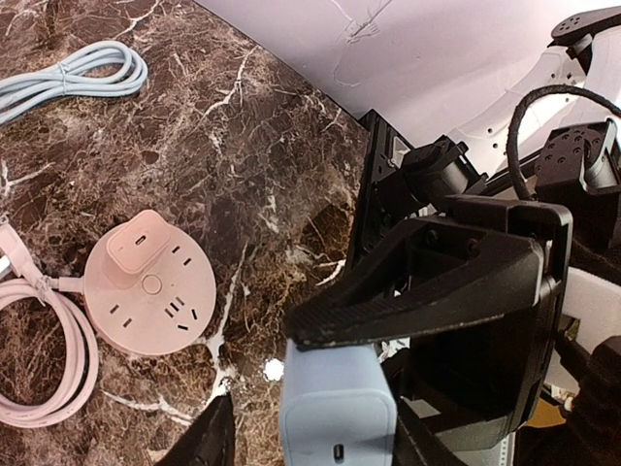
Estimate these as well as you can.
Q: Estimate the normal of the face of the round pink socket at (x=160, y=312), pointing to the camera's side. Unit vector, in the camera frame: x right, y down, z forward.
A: x=0.60, y=-0.37, z=-0.71
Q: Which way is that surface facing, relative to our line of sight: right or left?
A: right
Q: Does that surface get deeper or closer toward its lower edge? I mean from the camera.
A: closer
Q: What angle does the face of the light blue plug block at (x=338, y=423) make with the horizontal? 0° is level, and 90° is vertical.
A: 50°
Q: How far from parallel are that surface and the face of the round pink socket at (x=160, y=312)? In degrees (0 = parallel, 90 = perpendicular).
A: 50°
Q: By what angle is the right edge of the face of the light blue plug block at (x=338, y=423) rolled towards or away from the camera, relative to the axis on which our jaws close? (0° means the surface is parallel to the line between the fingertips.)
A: 0°
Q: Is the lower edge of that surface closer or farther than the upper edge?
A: farther
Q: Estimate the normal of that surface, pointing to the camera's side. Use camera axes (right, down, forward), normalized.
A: x=0.02, y=0.18, z=-0.98
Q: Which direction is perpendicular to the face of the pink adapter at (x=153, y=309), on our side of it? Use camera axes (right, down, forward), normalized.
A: x=0.61, y=-0.37, z=-0.71
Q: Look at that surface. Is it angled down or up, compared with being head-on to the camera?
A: up
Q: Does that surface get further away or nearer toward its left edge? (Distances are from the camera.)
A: nearer
